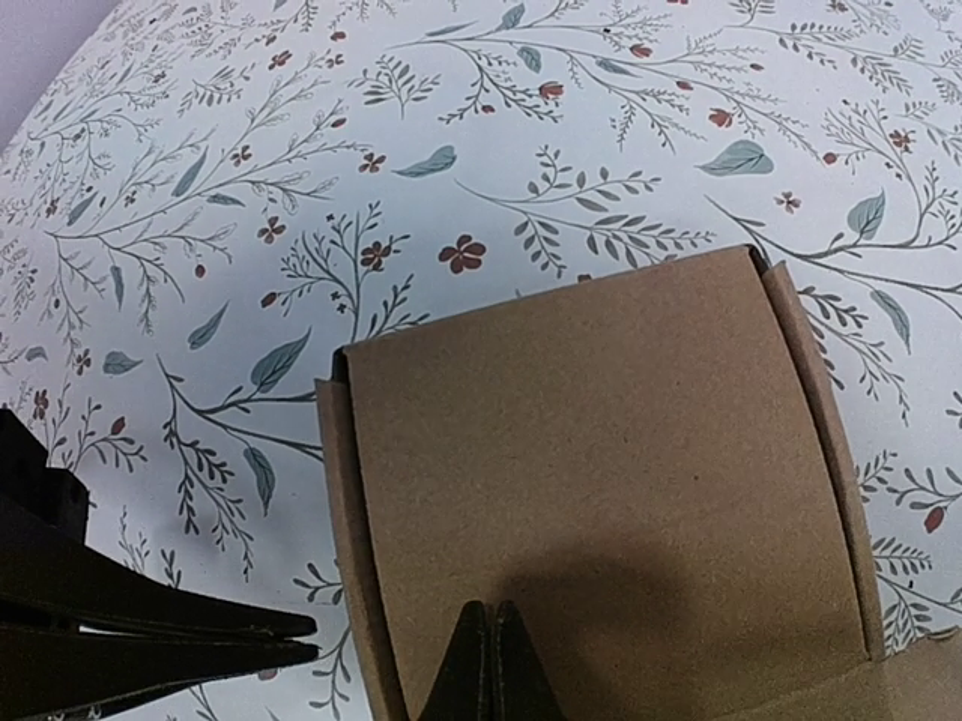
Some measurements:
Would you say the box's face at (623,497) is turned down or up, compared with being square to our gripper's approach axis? up
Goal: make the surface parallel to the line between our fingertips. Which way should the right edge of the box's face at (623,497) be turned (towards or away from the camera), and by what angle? turn it 11 degrees away from the camera
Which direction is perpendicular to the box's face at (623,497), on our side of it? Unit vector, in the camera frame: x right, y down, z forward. [-0.21, -0.31, -0.93]
